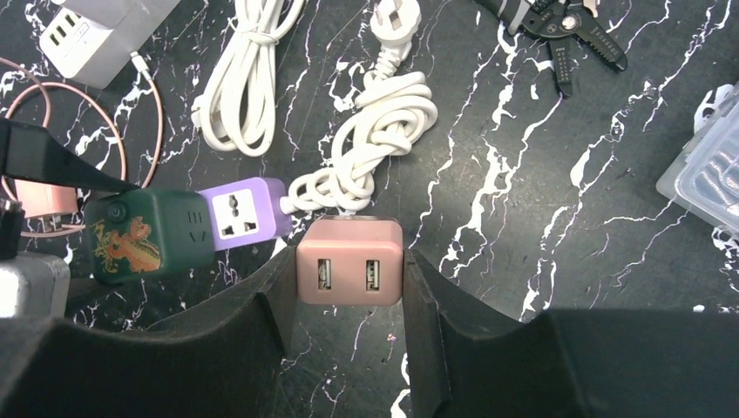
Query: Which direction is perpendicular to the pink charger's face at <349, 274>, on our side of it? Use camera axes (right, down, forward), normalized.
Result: x=-0.03, y=0.11, z=-0.99
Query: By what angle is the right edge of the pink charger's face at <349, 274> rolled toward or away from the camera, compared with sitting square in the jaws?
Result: Toward the camera by 2 deg
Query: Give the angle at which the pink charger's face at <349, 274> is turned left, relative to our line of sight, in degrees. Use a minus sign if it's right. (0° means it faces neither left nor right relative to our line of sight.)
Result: 5
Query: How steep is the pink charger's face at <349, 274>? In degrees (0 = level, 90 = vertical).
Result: 11 deg
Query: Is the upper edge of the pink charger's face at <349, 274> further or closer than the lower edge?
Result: Closer
